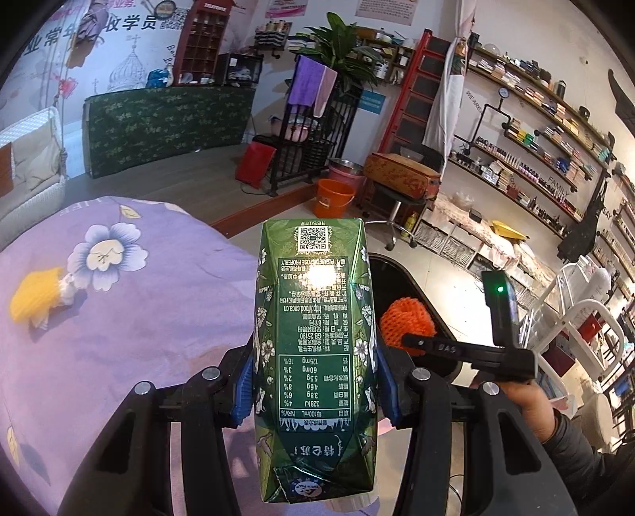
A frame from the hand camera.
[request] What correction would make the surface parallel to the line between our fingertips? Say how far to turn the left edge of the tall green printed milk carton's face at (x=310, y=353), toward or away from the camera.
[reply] turn it toward the camera by 1 deg
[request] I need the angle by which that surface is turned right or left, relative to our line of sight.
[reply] left by 2 deg
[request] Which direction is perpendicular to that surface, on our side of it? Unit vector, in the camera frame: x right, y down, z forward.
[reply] (-0.01, -0.41, -0.91)
